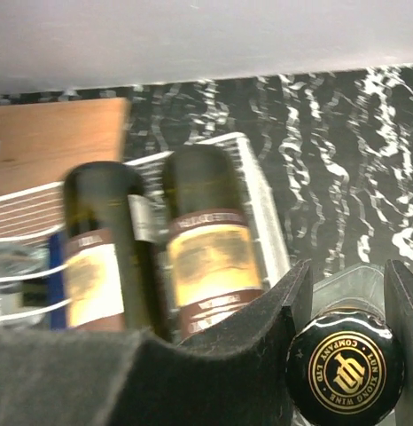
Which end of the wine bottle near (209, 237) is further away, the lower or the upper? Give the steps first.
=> Ends: upper (194, 144); lower (225, 328)
Axis, lower to upper (right, down, forward): x=-0.14, y=-0.85, z=0.50
Result: upper
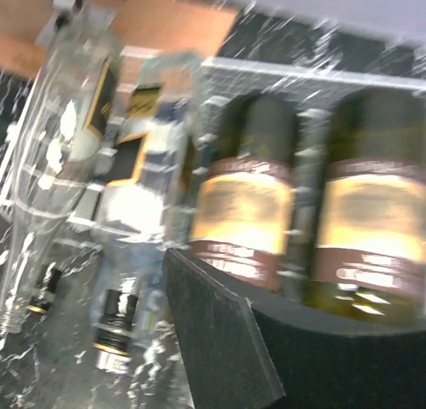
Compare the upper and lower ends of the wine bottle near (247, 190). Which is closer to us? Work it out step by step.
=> Ends: lower (235, 284); upper (259, 93)
Axis, upper to lower (right, down, forward): x=-0.13, y=0.90, z=-0.40
Result: lower
